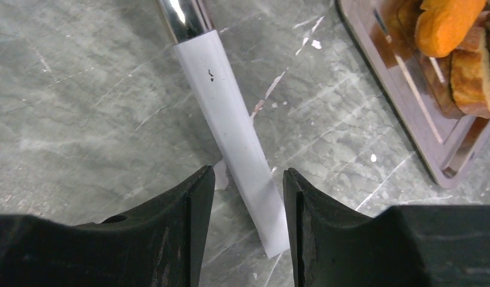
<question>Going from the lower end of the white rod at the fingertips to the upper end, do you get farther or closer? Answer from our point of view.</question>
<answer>Closer.</answer>
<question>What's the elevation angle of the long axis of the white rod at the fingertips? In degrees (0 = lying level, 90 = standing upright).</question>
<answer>9°.</answer>
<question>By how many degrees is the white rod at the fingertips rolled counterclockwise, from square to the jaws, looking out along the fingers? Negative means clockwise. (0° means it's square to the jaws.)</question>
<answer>21</answer>
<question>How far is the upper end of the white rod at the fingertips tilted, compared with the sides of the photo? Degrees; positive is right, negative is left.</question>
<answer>-22</answer>
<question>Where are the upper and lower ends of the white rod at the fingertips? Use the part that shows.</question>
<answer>(195, 36) and (283, 252)</answer>
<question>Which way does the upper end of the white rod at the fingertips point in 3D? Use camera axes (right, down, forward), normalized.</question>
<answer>x=-0.34, y=-0.86, z=-0.37</answer>
